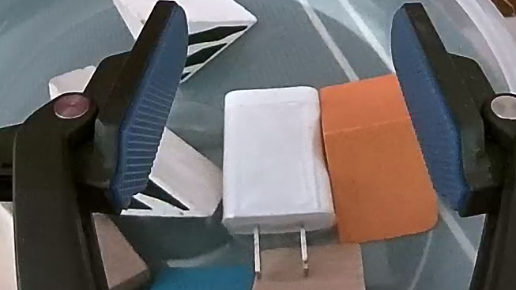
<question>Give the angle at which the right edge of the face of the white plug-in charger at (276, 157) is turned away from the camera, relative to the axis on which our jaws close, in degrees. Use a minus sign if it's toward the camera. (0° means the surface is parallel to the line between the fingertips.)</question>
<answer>-7</answer>
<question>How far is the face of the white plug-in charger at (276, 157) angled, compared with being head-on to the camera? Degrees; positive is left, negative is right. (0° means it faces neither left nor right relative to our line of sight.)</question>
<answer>8</answer>
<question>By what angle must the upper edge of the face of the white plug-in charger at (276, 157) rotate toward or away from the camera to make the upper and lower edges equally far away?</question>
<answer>Turn it 22 deg toward the camera.</answer>
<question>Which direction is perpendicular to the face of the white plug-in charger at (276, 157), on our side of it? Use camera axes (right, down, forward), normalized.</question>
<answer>(-0.16, -0.40, -0.90)</answer>
